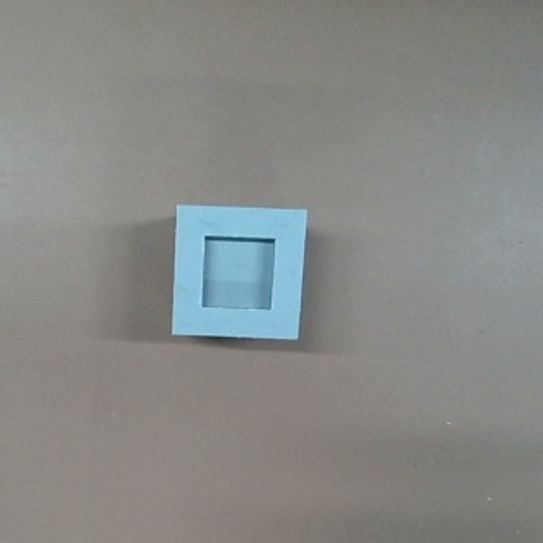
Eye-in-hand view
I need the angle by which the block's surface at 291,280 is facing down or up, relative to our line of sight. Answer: down by 2 deg
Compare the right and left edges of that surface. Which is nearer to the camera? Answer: the left edge
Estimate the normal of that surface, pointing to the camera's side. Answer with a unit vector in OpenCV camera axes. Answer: [0.12, 0.03, -0.99]
